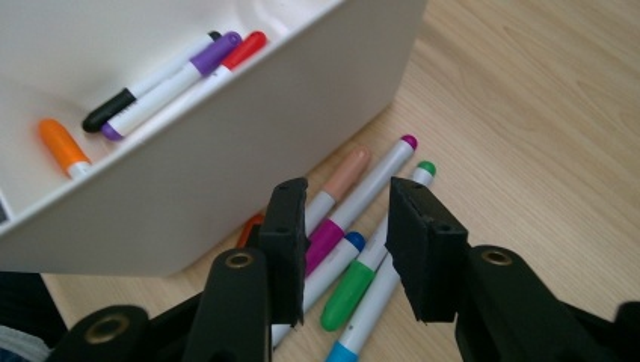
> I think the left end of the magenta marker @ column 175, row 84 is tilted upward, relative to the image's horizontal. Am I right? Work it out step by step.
Ends: left column 106, row 136; right column 240, row 36
Result: Nope.
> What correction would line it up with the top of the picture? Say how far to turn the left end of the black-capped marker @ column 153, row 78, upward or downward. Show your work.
Ends: left column 82, row 128; right column 219, row 33
Result: Turn it up by 35 degrees.
